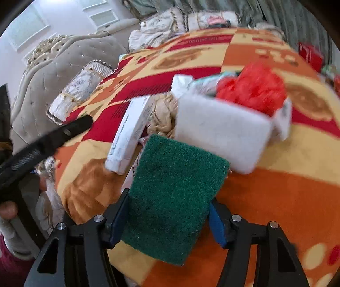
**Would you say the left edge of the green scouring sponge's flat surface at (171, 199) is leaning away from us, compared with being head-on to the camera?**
Yes

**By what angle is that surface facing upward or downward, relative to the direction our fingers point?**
Up by 23 deg

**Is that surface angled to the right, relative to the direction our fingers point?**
No

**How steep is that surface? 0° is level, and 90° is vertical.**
25 deg

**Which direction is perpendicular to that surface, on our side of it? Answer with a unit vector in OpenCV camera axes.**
x=-0.18, y=-0.24, z=-0.95

